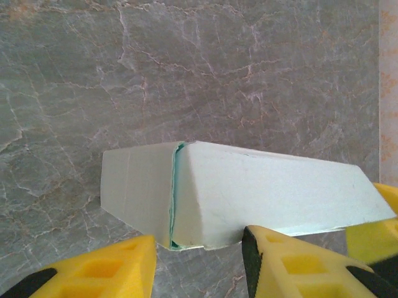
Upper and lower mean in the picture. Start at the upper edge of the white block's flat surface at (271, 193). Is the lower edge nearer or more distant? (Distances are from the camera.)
Nearer

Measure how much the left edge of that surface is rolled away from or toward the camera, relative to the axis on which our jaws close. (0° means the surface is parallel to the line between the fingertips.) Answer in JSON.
{"direction": "toward", "degrees": 31}

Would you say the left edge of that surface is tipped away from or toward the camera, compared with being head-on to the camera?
Toward

